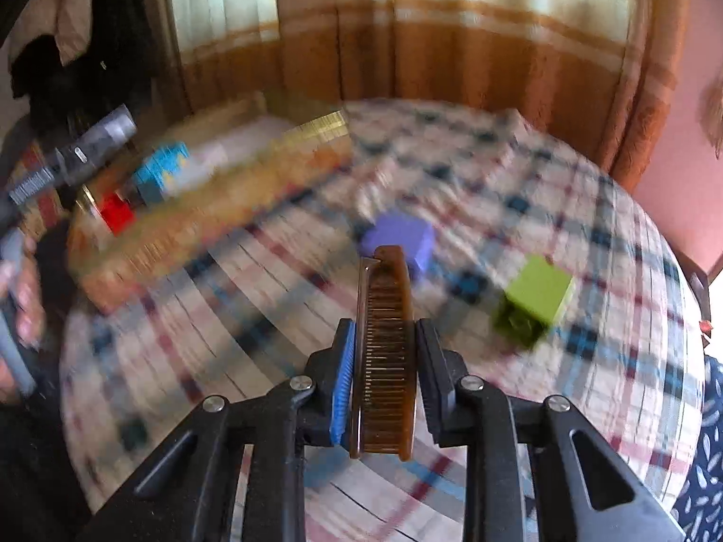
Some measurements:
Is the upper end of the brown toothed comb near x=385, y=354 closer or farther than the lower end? Farther.
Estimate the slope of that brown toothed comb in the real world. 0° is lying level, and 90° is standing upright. 2°.
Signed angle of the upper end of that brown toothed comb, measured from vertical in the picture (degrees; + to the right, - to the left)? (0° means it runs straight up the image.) -2
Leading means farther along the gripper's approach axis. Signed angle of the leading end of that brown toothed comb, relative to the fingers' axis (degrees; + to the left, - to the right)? 2
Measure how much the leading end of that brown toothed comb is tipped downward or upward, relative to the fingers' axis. 32° upward.
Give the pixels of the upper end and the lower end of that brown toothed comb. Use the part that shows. x=381, y=245 and x=389, y=461
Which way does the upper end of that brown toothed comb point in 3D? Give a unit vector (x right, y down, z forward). x=0.02, y=-0.78, z=0.63
